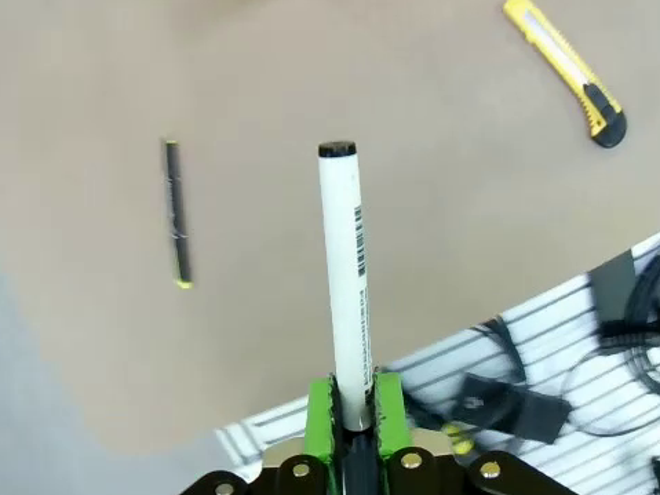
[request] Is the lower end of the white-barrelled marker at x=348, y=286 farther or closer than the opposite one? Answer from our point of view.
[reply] farther
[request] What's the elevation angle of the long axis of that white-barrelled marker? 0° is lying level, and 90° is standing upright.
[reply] 10 deg
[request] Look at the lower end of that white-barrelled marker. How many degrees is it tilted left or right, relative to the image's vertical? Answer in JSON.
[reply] {"direction": "right", "degrees": 4}
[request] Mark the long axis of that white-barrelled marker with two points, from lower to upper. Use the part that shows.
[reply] x=358, y=431 and x=337, y=141
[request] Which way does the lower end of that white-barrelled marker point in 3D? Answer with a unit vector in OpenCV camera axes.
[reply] (0.08, 0.93, 0.35)
